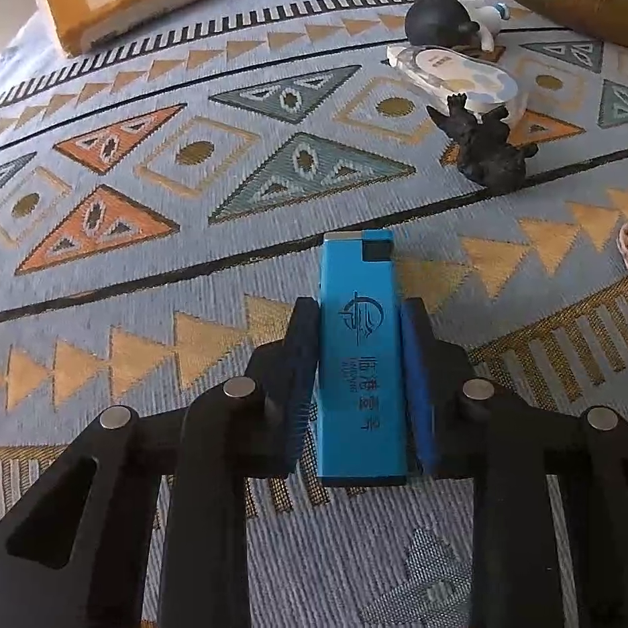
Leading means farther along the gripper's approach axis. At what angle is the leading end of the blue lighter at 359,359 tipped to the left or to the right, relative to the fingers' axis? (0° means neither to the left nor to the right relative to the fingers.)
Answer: Left by 1°.
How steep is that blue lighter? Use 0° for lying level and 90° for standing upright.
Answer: 4°.
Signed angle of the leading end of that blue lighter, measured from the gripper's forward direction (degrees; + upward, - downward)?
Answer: 31
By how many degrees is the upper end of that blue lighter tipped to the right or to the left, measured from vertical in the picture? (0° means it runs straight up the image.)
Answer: Left by 2°.
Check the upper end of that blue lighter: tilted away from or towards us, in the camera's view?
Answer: Away.
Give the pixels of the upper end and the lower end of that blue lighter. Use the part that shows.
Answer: 355,230 and 364,485
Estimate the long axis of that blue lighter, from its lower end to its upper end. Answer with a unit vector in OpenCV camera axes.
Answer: (0.03, -0.88, 0.48)
